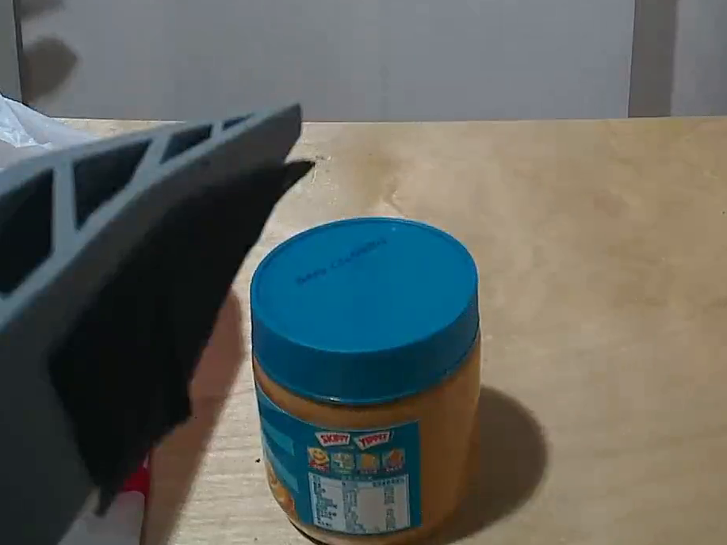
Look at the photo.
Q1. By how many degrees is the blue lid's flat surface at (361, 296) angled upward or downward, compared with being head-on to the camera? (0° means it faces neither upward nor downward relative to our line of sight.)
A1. Up by 52°.

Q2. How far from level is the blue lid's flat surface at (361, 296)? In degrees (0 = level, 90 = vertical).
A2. 2°.

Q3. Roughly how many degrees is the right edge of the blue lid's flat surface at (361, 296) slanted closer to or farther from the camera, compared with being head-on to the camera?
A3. Closer by 4°.

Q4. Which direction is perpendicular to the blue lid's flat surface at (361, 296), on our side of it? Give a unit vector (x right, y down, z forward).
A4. x=-0.04, y=-0.80, z=-0.60

